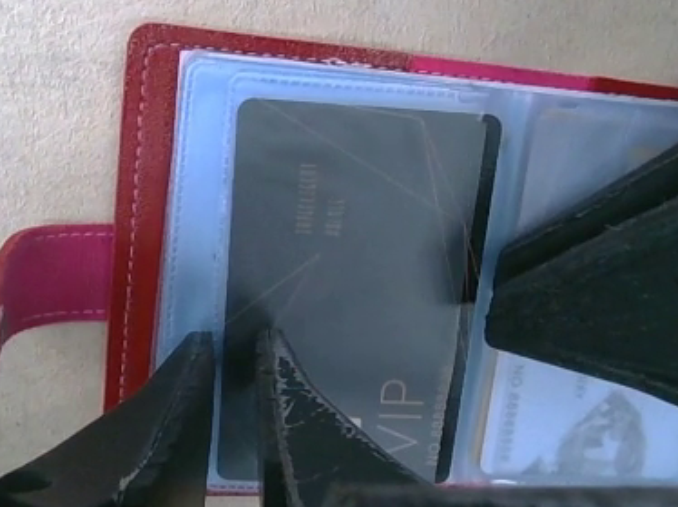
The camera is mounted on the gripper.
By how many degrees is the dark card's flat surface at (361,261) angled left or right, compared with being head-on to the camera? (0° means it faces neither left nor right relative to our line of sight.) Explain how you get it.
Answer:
Normal (right, down, forward): x=0.25, y=0.22, z=-0.94
Result: right by 16 deg
